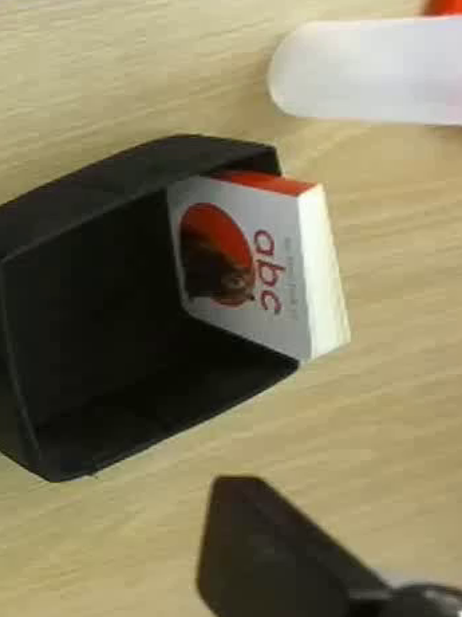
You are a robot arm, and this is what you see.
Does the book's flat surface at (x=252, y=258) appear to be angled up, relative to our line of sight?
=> nope
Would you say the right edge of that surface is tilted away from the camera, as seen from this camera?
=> nope
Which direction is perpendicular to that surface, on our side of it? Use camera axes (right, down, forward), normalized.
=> (-0.78, 0.36, -0.51)
